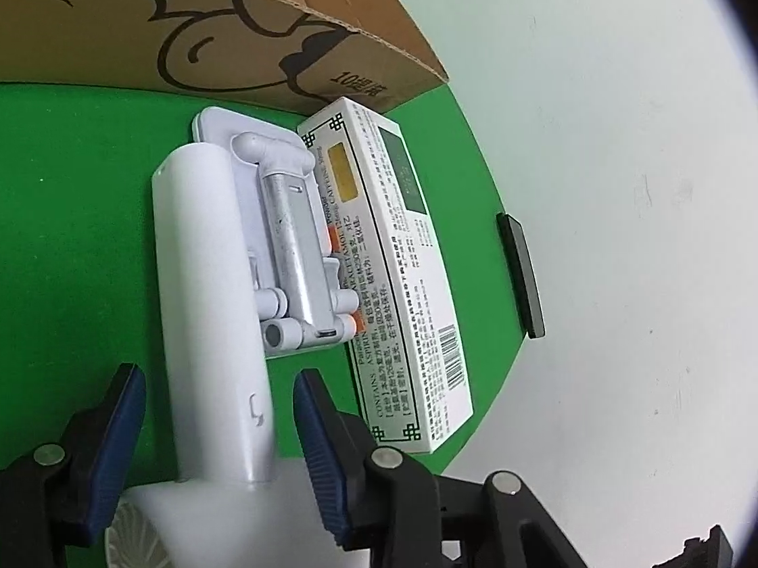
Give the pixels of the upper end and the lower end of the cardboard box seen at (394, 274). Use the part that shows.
(340, 100) and (425, 452)
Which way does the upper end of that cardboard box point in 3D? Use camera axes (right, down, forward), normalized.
(-0.24, -0.97, 0.06)
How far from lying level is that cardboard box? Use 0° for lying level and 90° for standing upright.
1 degree
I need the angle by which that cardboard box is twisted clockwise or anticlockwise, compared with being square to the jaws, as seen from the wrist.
anticlockwise by 12 degrees
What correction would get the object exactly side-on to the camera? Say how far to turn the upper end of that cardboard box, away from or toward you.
turn it toward me by 5 degrees
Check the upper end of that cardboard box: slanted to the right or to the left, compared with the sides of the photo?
left
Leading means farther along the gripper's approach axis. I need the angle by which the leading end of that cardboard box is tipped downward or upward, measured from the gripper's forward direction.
up by 63 degrees
